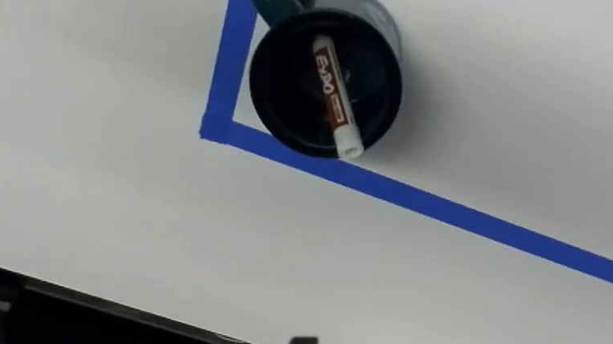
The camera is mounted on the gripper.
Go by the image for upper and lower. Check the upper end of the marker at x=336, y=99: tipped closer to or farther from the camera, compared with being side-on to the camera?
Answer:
farther from the camera
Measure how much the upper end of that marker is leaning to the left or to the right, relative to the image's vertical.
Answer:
15° to the left
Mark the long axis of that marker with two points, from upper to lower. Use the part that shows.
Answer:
x=319, y=34 and x=352, y=159
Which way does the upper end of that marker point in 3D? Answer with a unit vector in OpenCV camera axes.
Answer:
[-0.20, -0.87, 0.44]
